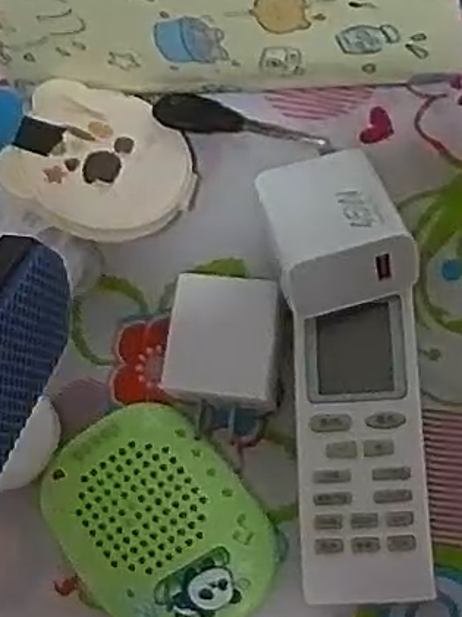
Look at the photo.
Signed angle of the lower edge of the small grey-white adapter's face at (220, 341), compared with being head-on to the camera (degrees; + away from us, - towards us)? -15
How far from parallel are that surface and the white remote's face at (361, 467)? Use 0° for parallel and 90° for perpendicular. 2°
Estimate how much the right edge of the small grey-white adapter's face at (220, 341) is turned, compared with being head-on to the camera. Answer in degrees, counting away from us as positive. -13
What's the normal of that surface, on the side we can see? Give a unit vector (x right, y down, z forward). (-0.21, -0.29, -0.93)
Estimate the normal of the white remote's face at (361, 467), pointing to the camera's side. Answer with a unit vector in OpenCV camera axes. (-0.24, -0.30, -0.92)
